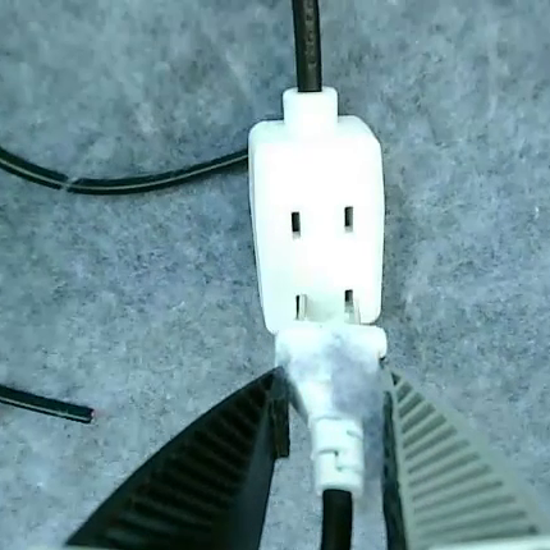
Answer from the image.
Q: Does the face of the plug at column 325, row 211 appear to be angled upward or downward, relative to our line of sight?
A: downward
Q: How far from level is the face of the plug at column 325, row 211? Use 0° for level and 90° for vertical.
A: 7 degrees
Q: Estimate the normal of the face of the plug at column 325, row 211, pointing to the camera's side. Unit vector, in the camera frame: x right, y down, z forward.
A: [-0.06, 0.37, -0.93]
